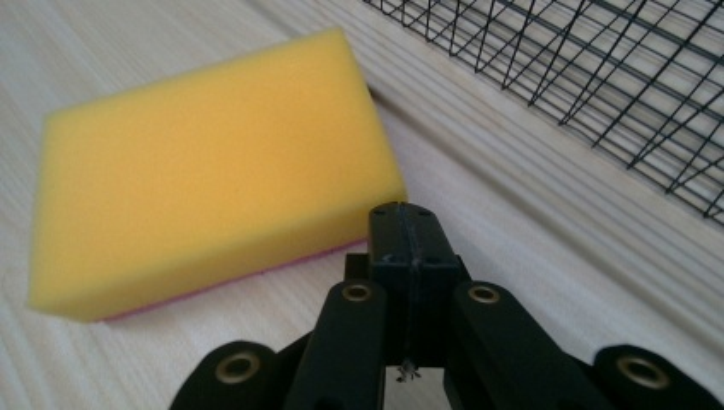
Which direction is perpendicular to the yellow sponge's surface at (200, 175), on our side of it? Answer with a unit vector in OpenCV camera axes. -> (-0.11, -0.36, -0.93)
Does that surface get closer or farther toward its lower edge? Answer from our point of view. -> closer
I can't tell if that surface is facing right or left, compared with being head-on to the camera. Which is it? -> left
